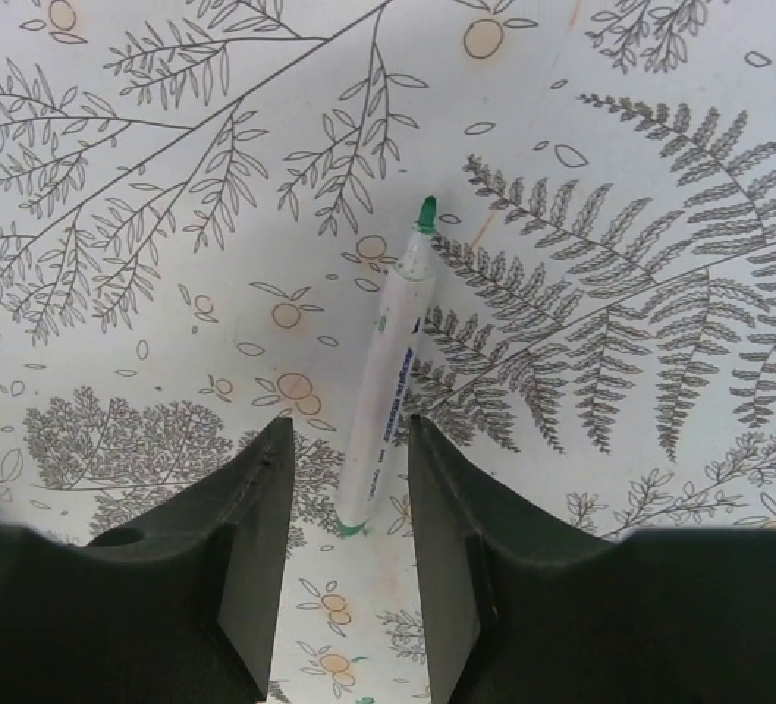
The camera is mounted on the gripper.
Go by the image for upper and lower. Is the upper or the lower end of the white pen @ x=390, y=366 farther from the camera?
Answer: lower
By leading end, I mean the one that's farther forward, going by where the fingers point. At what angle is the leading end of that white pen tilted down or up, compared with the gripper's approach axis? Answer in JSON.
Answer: {"direction": "up", "degrees": 69}
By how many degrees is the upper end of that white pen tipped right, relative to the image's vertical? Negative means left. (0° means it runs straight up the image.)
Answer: 13
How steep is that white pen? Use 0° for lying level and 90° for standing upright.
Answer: 0°
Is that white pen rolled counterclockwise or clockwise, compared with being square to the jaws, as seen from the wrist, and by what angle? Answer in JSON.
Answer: {"direction": "clockwise", "degrees": 11}
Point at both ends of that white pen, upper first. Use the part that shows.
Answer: x=430, y=196 and x=350, y=536
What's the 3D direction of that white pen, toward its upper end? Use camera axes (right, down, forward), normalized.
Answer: [0.20, -0.86, -0.46]
